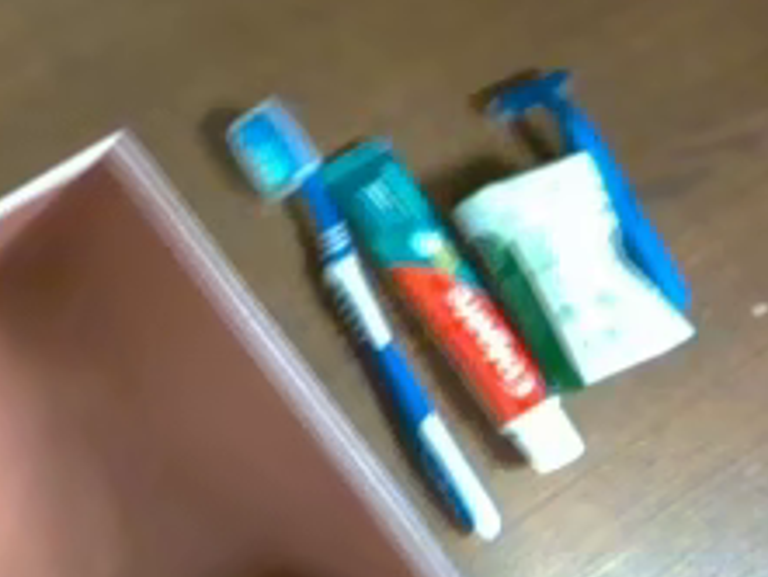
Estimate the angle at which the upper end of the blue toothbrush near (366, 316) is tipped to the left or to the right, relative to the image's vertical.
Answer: to the left by 28°
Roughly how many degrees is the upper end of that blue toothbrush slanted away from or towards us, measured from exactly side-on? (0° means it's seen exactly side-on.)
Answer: away from us by 5°
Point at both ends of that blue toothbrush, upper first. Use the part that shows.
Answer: (257, 106) and (483, 540)
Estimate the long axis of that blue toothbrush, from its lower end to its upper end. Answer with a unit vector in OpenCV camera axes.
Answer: [-0.44, -0.89, 0.10]
